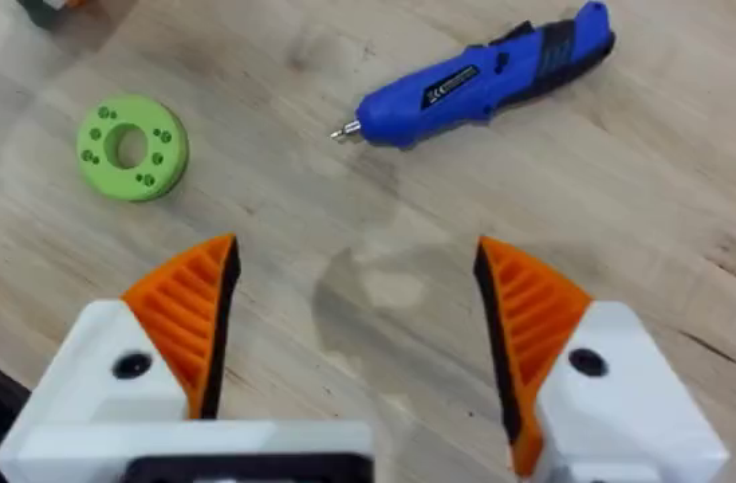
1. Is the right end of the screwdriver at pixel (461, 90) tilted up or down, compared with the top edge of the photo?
Up
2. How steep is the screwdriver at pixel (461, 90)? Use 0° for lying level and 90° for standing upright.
1°
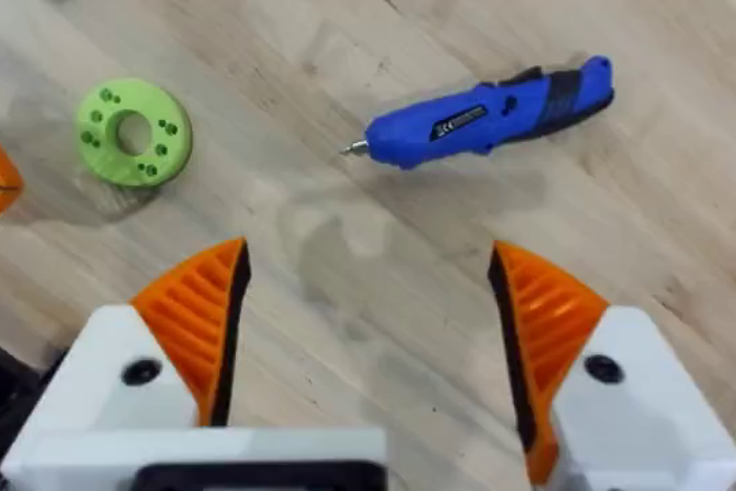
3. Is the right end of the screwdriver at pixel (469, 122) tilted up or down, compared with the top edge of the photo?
Up
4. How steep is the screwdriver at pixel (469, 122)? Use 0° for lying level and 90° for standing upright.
1°
